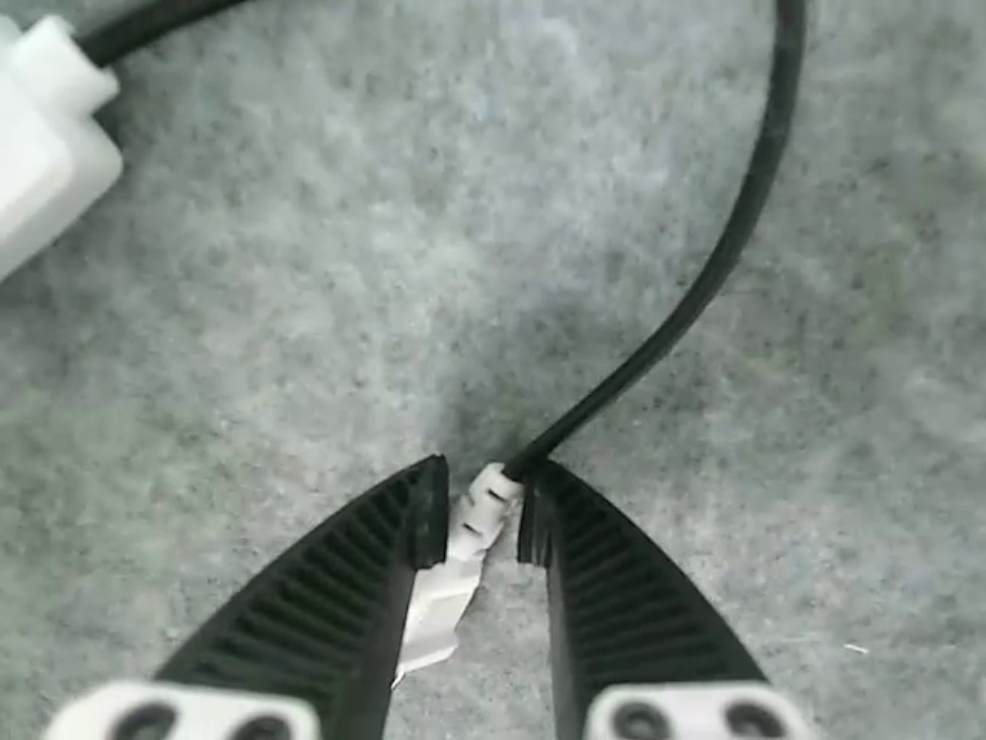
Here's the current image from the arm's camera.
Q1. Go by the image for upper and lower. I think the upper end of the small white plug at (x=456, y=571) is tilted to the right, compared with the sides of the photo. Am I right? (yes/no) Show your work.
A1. Ends: upper (x=502, y=465); lower (x=406, y=688)
Result: yes

